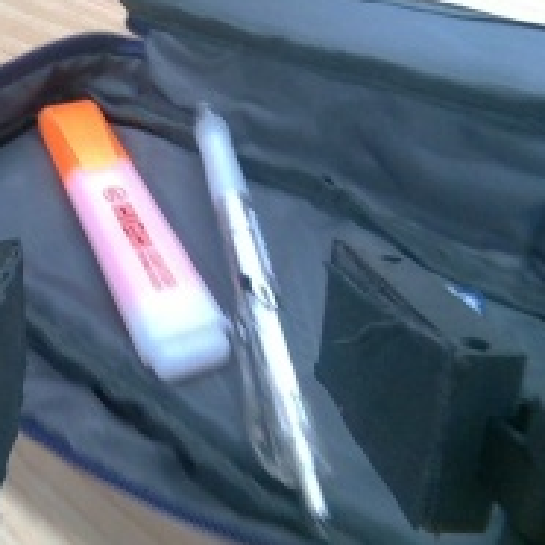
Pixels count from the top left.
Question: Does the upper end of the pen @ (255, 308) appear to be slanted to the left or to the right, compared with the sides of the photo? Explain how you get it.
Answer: Ends: upper (210, 101); lower (302, 532)
Result: left

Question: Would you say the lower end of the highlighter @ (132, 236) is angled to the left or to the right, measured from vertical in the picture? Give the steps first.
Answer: Ends: lower (201, 373); upper (62, 99)
Result: right

